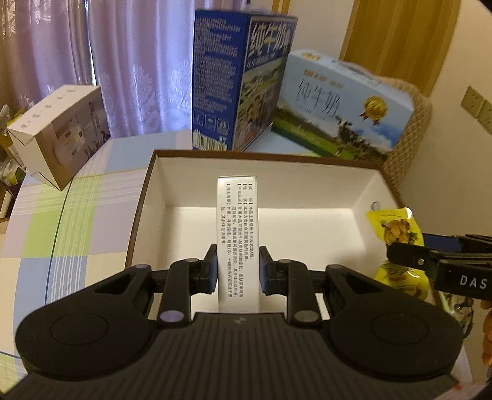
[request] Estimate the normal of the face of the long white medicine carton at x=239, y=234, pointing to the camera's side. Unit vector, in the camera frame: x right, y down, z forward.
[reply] x=0.05, y=-0.17, z=-0.98
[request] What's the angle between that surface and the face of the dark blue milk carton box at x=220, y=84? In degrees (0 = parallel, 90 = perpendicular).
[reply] 62°
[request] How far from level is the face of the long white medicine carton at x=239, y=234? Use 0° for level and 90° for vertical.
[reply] 30°
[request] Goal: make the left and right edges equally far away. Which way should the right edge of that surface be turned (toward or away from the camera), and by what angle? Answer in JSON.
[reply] {"turn": "toward", "degrees": 2}
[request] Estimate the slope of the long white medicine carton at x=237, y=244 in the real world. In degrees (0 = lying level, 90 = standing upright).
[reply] 29°
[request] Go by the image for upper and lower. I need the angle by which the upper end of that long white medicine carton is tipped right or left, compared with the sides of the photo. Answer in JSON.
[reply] {"direction": "left", "degrees": 1}
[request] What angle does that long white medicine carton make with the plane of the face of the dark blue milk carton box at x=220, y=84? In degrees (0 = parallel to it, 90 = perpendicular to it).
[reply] 47°
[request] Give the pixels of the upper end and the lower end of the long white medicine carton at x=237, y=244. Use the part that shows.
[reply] x=236, y=176 and x=238, y=312
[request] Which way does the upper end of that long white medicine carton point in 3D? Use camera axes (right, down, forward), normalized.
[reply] x=-0.01, y=-0.99, z=0.17
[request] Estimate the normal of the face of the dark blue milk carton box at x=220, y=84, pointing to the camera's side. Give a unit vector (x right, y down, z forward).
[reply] x=-0.46, y=0.65, z=-0.61
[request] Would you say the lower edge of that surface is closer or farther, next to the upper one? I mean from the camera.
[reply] farther
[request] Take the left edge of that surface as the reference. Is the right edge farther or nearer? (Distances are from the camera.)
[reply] nearer
